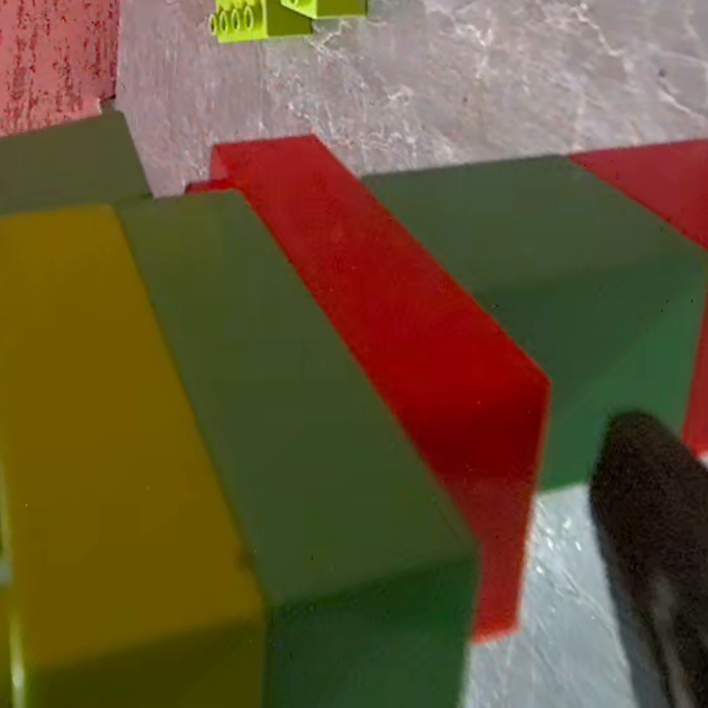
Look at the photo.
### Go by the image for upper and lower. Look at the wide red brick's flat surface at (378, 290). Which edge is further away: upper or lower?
the upper edge

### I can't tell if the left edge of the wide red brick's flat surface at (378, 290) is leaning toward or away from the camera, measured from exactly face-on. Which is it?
toward the camera

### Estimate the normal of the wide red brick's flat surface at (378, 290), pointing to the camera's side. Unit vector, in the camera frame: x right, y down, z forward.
x=0.12, y=-0.81, z=-0.57

